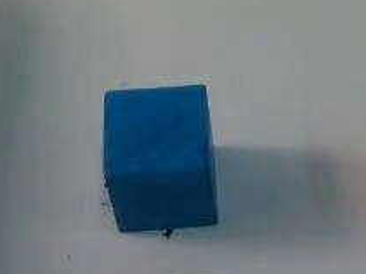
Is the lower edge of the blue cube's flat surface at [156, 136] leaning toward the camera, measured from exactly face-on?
yes
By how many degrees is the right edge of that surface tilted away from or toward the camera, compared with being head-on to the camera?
7° toward the camera
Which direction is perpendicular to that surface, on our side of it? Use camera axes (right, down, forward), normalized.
[-0.08, -0.57, -0.82]
